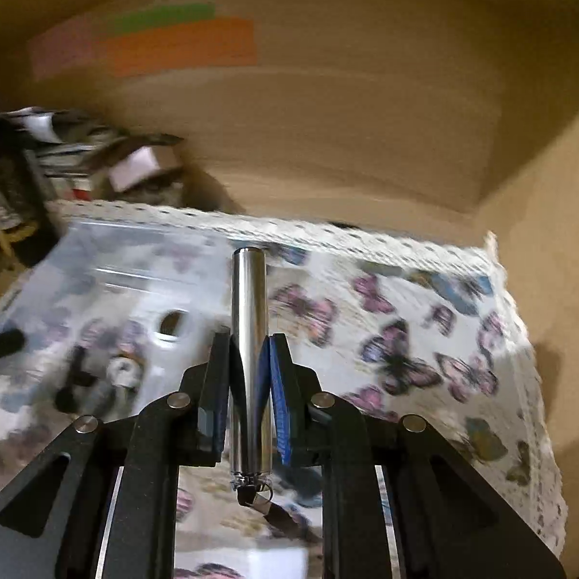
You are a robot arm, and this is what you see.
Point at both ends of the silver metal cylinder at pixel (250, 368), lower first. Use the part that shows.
(250, 487) and (249, 247)
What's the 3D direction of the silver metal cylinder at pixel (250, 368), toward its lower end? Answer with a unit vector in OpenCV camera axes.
x=0.06, y=0.92, z=-0.38
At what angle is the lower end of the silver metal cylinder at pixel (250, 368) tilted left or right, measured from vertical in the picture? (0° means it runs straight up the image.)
0 degrees
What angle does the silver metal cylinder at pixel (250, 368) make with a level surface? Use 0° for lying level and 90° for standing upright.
20 degrees
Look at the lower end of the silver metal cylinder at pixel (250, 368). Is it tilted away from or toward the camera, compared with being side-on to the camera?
Toward the camera
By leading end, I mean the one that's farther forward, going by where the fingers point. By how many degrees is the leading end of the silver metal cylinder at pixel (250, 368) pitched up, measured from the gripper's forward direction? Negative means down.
49
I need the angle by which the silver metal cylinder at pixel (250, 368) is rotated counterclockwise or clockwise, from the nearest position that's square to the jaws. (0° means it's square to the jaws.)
0 degrees
